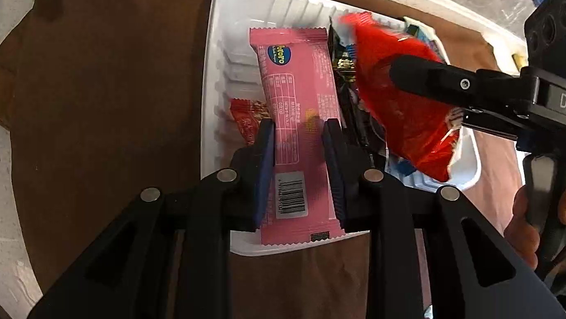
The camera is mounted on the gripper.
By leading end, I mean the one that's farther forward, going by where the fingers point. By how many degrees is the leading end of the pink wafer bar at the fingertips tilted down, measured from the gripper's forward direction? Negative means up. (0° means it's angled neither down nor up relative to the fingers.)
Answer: -53
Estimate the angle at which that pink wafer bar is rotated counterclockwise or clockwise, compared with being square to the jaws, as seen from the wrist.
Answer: 0 deg
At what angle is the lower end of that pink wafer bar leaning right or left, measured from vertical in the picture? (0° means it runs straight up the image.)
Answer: 0 deg
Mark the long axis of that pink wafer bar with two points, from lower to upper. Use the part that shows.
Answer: (300, 245) and (299, 26)
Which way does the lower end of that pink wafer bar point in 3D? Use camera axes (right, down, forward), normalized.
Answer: (-0.01, 1.00, -0.01)
